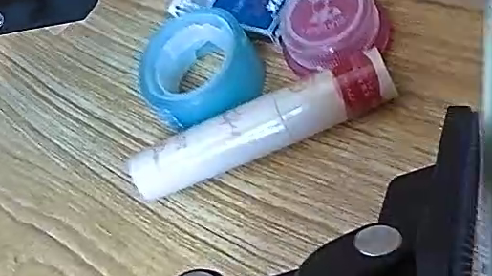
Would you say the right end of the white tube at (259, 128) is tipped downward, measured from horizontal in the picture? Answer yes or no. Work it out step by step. Ends: right (388, 70); left (132, 184)
Result: no
